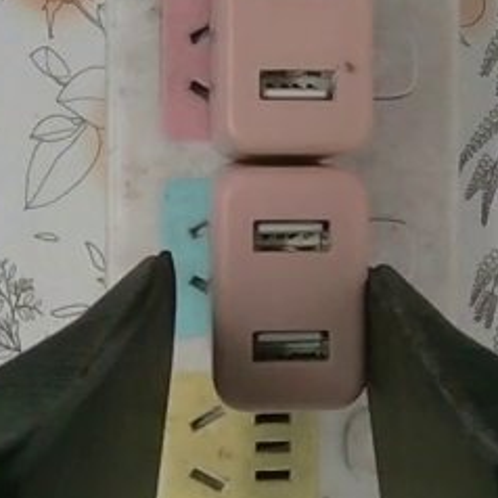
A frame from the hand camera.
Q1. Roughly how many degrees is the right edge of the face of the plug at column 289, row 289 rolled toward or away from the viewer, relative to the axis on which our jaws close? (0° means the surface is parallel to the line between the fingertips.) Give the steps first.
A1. Normal (right, down, forward): (0.06, 0.10, -0.99)
Line between the fingertips: (1.00, 0.01, -0.04)
Result: 6 deg away from the viewer.

